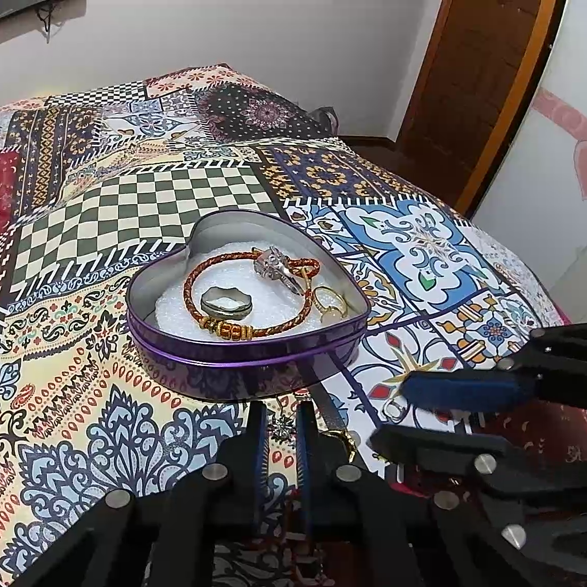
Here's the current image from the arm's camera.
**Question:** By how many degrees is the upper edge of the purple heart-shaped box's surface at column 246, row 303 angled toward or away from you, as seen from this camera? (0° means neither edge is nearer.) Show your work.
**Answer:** Normal (right, down, forward): x=0.17, y=-0.72, z=-0.67
Result: away by 45°

